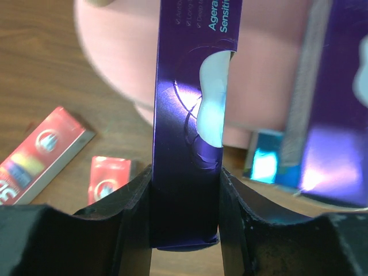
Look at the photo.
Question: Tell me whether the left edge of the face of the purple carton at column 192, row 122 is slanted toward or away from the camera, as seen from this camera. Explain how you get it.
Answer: Normal (right, down, forward): x=0.10, y=0.04, z=-0.99
Result: Toward.

